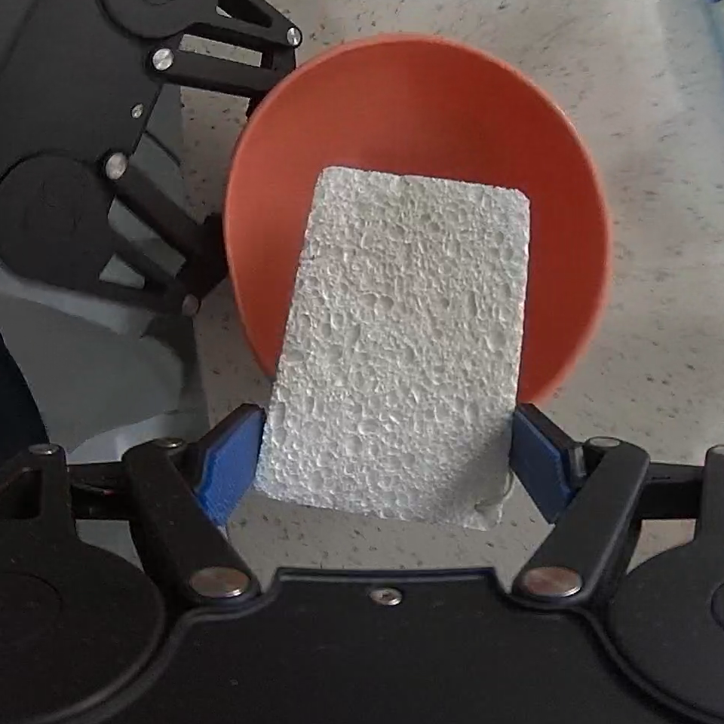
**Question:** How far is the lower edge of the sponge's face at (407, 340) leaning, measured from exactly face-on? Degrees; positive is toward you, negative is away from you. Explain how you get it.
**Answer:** Normal (right, down, forward): x=-0.11, y=-0.07, z=-0.99
Result: 6

